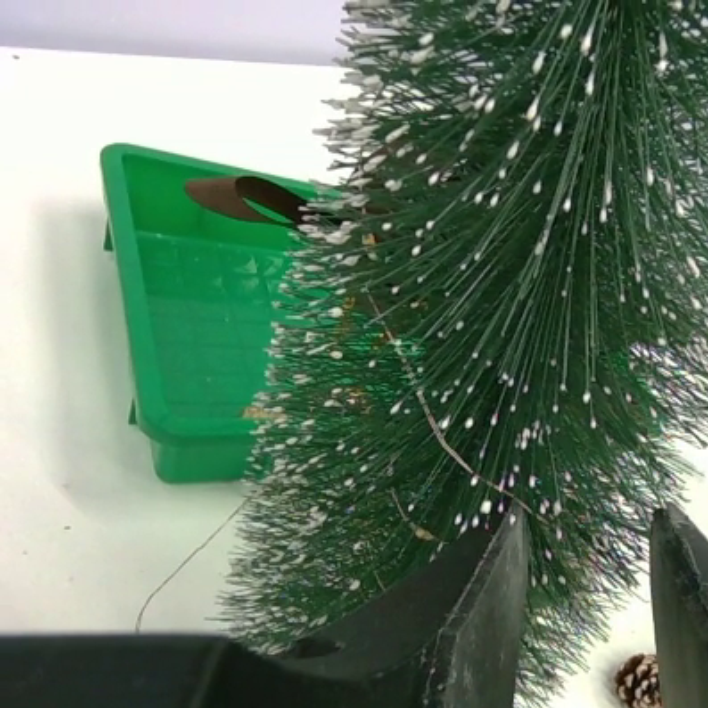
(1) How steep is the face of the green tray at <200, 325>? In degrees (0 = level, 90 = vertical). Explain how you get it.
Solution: Normal (right, down, forward): x=0.30, y=-0.71, z=-0.64
Up: x=0.31, y=-0.70, z=-0.64
Result: 0°.
